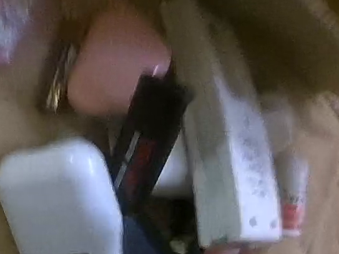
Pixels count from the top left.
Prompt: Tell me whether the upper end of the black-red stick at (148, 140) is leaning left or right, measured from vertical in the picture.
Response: Right

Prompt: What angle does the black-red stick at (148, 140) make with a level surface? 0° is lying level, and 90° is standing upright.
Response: 25 deg

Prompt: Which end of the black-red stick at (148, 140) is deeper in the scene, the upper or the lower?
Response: The lower end

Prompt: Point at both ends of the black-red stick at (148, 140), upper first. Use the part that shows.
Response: (174, 67) and (118, 212)

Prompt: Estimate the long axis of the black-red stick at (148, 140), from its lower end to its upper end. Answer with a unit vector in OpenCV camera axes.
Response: x=0.36, y=-0.89, z=-0.27

